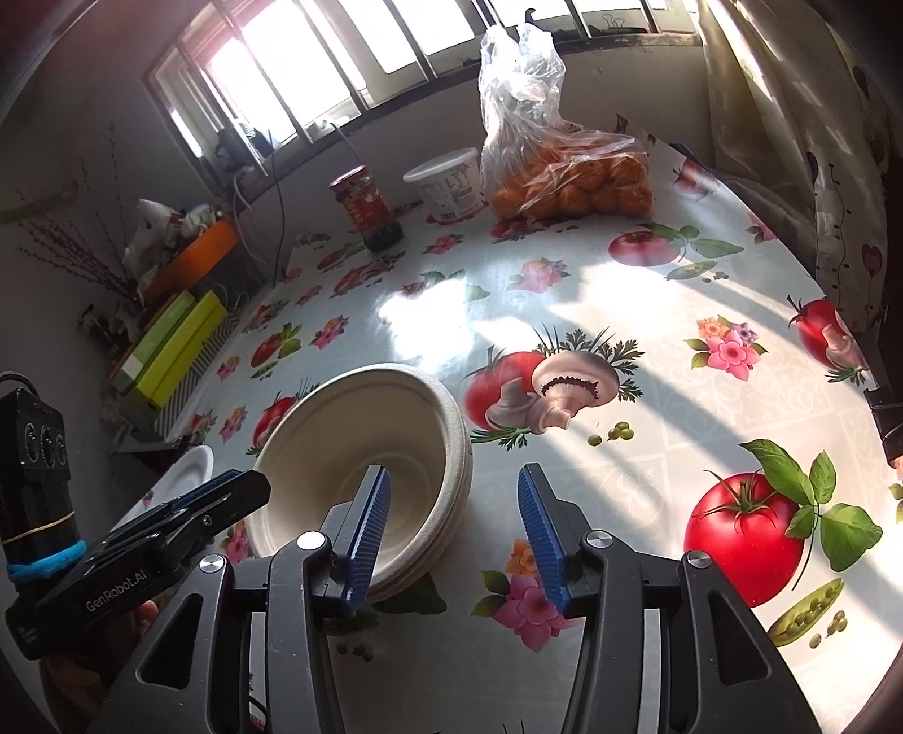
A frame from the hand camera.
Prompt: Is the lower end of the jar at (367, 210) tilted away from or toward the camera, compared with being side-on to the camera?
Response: Away from the camera.

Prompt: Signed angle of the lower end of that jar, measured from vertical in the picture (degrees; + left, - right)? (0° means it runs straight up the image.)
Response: -29

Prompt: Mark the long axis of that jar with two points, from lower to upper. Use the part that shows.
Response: (387, 248) and (346, 172)

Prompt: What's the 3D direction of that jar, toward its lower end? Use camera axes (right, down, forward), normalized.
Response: x=0.36, y=0.67, z=0.65

